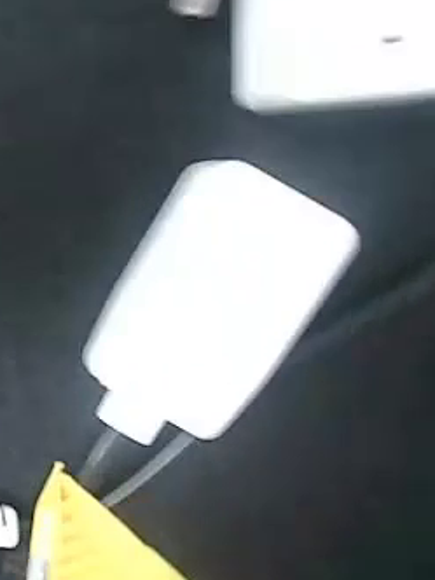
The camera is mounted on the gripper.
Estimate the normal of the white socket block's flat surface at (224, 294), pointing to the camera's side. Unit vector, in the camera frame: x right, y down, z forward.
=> [0.24, 0.09, -0.97]
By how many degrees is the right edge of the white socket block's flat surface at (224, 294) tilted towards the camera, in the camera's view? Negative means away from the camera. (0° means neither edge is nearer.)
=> -14
